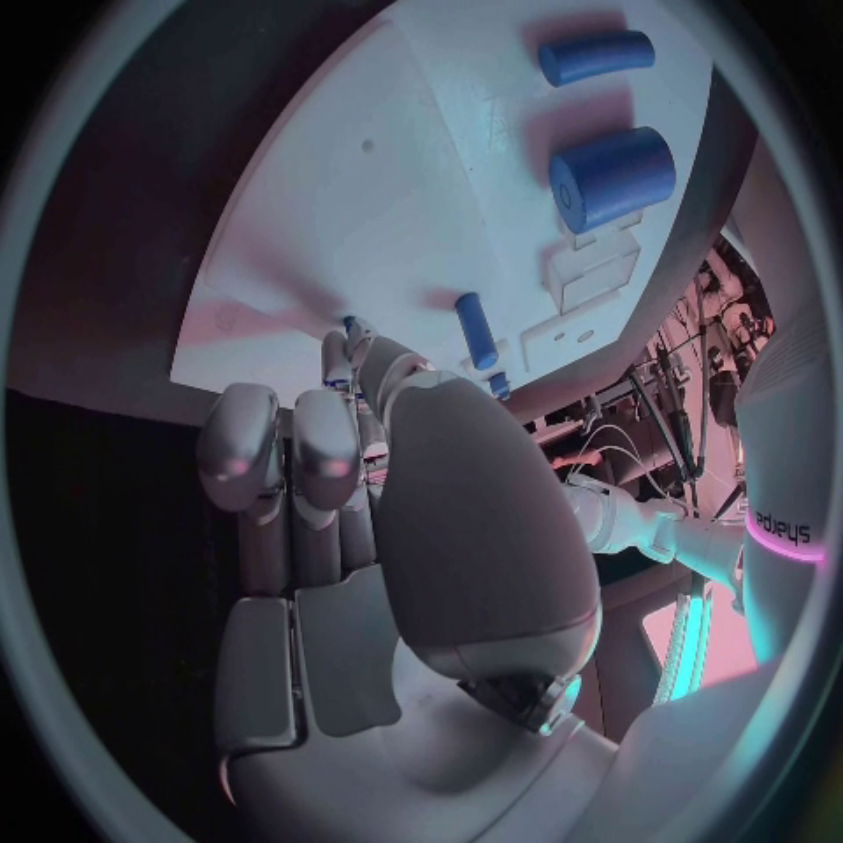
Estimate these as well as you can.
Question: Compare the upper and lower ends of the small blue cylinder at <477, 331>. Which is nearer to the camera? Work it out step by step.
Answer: Ends: lower <488, 367>; upper <464, 295>
Axis, upper to lower (right, down, forward): (0.24, 0.93, -0.27)
Result: The lower end

